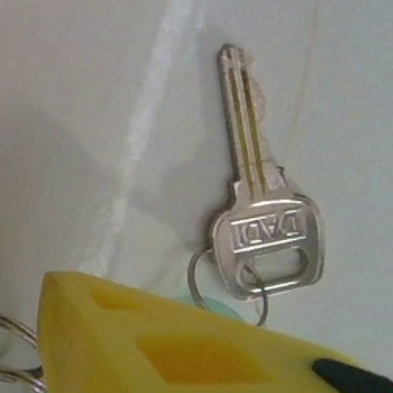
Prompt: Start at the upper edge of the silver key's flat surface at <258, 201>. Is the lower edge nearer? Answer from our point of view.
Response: no

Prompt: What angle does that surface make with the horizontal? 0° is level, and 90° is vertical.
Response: 3°

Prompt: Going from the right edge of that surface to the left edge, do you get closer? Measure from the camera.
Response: yes

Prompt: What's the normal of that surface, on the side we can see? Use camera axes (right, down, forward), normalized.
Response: x=0.49, y=0.18, z=-0.86

